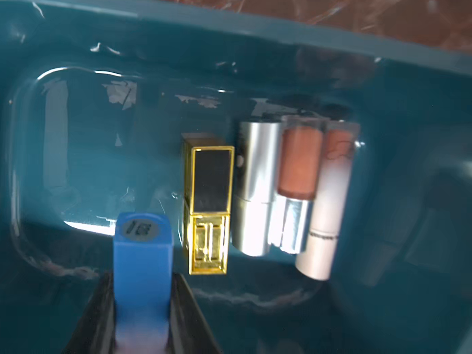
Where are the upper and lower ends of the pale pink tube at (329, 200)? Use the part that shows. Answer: (343, 122) and (314, 279)
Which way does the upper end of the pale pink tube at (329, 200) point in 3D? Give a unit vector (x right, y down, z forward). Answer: (0.10, -0.95, -0.30)
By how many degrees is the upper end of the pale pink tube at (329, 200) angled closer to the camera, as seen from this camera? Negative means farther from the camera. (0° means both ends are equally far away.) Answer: 20
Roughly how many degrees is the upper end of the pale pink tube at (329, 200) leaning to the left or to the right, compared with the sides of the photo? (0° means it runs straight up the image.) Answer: 10° right
